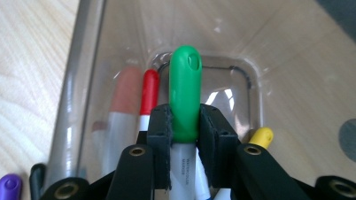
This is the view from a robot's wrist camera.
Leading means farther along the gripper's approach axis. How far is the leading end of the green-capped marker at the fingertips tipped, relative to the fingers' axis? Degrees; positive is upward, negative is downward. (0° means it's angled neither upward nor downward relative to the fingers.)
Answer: 73
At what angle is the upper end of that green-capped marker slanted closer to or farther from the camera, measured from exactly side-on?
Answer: 3° farther.
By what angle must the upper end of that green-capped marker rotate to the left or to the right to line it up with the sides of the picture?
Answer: 0°.
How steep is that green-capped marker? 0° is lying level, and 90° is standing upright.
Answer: 11°.
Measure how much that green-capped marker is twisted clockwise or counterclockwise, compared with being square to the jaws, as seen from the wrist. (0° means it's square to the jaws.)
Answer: 0°.
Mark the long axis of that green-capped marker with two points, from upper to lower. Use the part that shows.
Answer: (186, 46) and (185, 142)
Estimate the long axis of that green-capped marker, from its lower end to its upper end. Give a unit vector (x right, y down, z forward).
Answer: (0.00, -1.00, 0.02)
